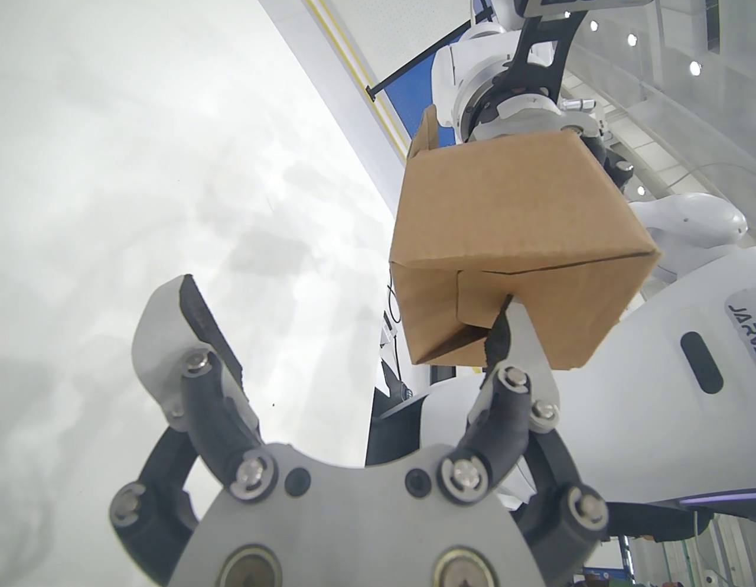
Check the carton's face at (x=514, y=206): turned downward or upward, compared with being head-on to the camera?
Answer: Up
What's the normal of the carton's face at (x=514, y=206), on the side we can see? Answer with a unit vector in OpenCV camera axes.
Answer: (-0.18, -0.55, -0.82)
